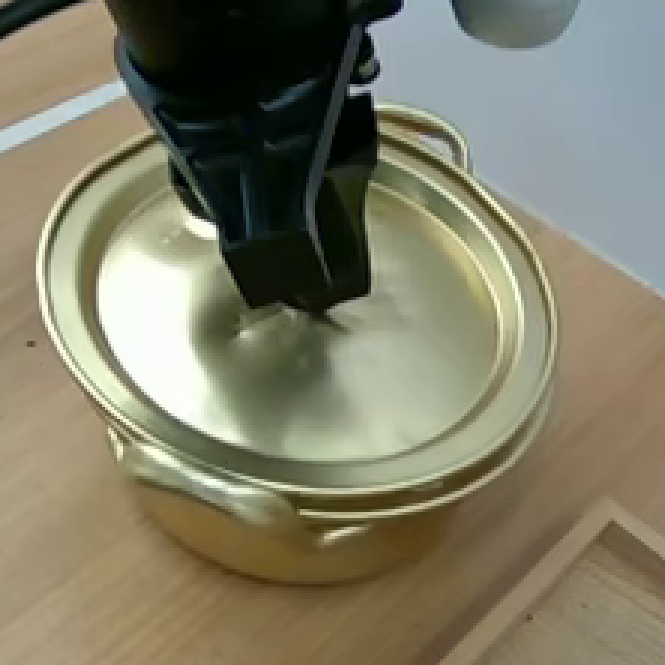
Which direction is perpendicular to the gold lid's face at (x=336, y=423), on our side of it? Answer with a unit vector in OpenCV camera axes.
[0.16, -0.70, -0.69]
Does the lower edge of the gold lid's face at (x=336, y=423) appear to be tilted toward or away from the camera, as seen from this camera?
Toward.
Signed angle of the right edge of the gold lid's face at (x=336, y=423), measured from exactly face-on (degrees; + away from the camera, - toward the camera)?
12
